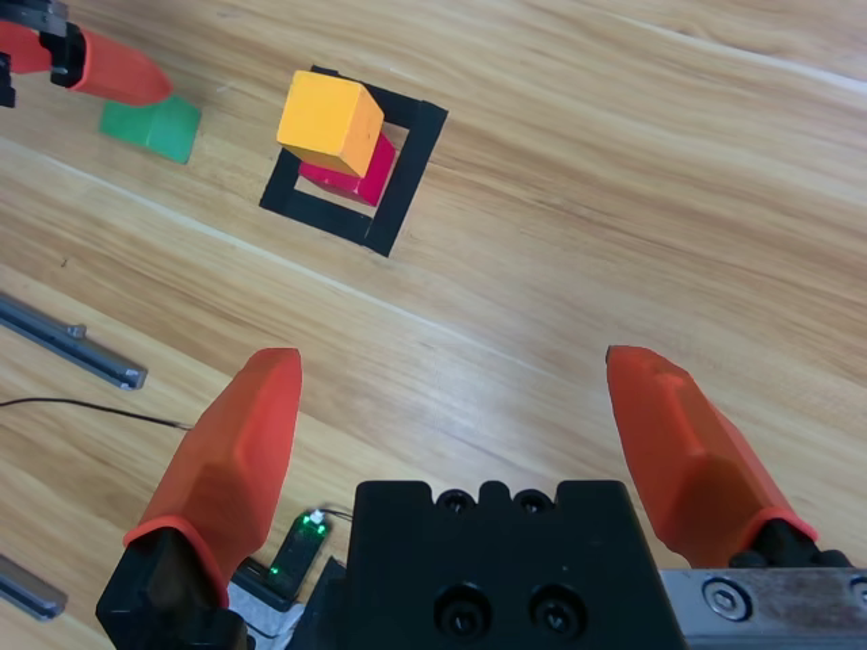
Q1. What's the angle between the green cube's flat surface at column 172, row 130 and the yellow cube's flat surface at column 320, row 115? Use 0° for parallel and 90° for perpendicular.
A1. 90 deg.

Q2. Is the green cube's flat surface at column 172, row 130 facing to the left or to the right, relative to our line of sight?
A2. Right.

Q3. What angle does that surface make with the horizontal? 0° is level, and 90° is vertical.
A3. 89 deg.

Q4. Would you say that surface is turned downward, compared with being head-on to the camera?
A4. Yes.

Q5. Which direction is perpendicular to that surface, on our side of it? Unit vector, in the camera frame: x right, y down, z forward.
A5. x=0.93, y=0.30, z=-0.19

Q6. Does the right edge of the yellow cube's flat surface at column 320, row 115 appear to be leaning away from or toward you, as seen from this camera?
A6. Toward.

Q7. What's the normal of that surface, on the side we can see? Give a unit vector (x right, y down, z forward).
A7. x=-0.18, y=-0.01, z=-0.98

